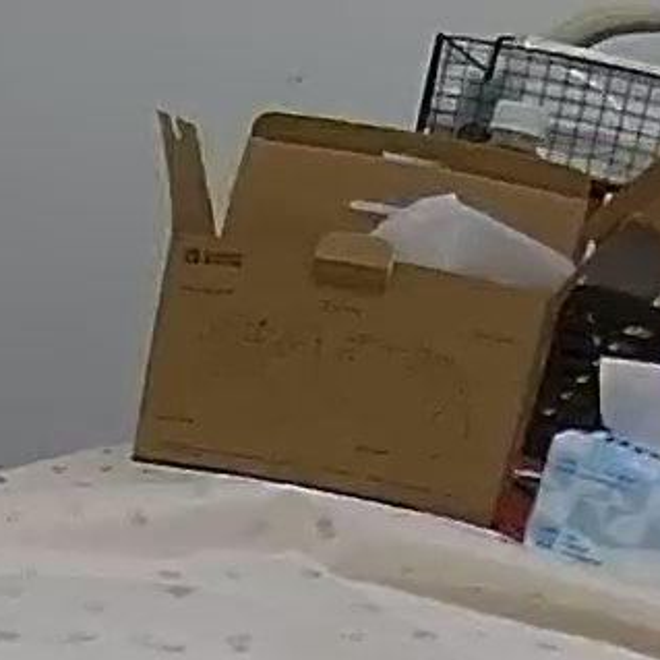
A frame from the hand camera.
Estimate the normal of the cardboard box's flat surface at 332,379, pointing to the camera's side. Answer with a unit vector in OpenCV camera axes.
x=-0.21, y=-0.06, z=-0.98

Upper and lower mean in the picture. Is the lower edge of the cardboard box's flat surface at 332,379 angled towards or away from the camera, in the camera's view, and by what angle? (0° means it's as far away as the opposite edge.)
towards by 1 deg

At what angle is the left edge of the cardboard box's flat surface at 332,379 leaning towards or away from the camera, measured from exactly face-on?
away by 12 deg

